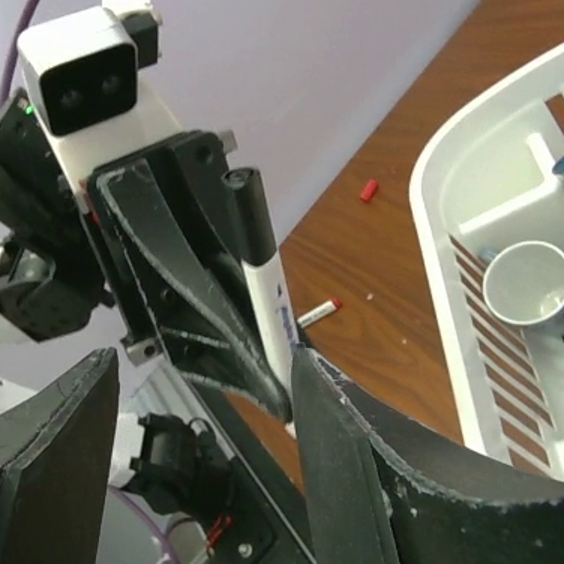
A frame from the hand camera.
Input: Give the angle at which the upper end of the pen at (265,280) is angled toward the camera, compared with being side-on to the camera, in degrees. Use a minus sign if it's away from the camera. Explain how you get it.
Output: Ends: upper (240,168); lower (289,393)
Axis, lower to upper (right, down, forward): x=-0.16, y=-0.79, z=-0.59
Result: 37
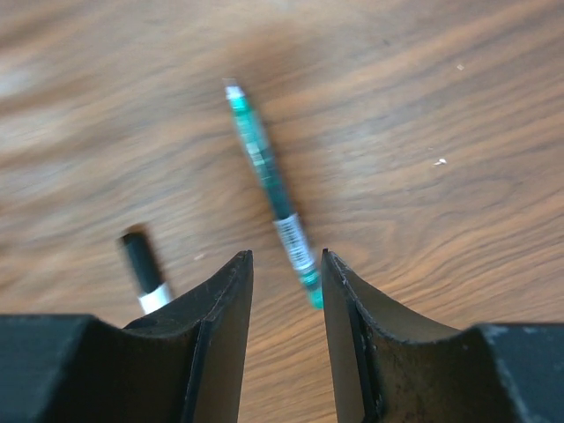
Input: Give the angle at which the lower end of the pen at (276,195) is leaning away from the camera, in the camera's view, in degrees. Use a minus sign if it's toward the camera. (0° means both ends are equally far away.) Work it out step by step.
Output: Ends: lower (321,308); upper (229,77)
Axis, upper to lower (right, down, forward): x=0.35, y=0.86, z=0.36
Result: 21
